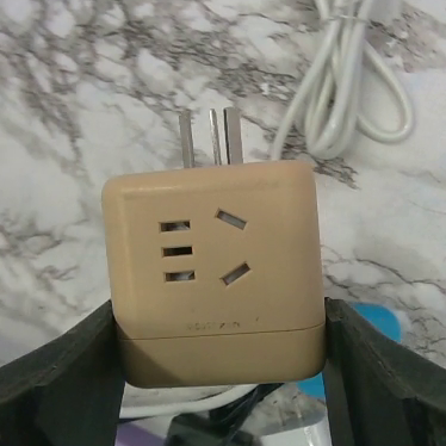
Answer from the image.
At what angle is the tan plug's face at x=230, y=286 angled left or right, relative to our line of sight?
5 degrees left.
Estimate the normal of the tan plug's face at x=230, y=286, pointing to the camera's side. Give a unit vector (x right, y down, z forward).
(-0.09, 0.05, -0.99)
